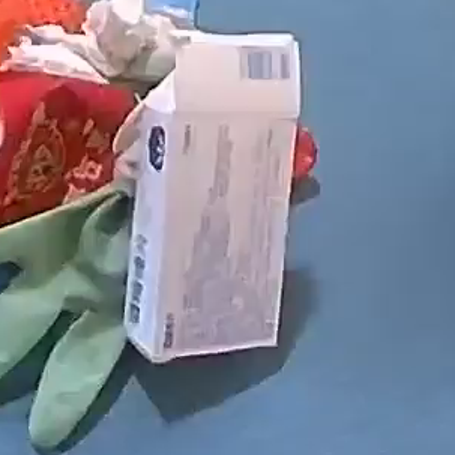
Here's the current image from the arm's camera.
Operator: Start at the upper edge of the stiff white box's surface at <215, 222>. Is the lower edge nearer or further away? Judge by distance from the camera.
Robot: further away
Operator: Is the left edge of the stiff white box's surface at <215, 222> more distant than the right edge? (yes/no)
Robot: no
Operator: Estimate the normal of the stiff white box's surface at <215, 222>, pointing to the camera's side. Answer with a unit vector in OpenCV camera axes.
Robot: [0.44, 0.27, -0.85]
